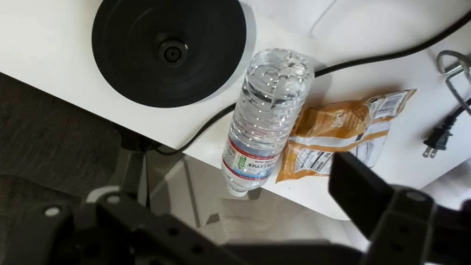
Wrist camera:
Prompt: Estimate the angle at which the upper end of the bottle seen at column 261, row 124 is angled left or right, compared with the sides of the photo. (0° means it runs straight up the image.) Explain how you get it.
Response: Ends: upper column 284, row 49; lower column 238, row 197
Result: Right by 17 deg.

